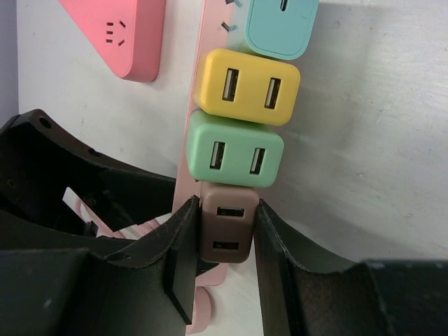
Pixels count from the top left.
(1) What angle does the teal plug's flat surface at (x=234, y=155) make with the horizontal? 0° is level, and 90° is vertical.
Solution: 46 degrees.
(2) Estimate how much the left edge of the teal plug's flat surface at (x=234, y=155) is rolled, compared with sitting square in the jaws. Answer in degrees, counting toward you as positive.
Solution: 6
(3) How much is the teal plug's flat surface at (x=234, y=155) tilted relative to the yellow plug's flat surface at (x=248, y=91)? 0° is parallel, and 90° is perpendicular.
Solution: 2 degrees.
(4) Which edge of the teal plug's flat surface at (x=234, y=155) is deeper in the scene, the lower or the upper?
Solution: Lower.
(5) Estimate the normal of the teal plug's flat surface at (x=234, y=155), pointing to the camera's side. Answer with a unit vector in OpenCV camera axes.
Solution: (0.08, 0.35, -0.93)
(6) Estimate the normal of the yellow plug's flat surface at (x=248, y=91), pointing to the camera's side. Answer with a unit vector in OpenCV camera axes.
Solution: (0.09, 0.32, -0.94)
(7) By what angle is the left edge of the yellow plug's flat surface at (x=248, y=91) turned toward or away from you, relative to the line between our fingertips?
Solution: 6 degrees toward.
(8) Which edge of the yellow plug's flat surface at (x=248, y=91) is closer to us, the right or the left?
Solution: Left.
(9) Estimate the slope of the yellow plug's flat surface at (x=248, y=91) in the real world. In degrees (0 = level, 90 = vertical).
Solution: 46 degrees.
